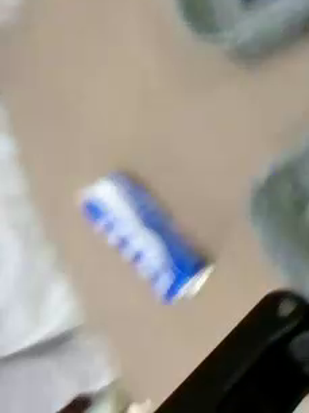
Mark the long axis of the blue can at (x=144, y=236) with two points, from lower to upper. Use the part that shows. (x=197, y=291) and (x=95, y=178)
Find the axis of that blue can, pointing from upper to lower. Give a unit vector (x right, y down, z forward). (0.66, 0.70, -0.28)
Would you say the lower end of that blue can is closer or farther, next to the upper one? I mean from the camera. Closer.
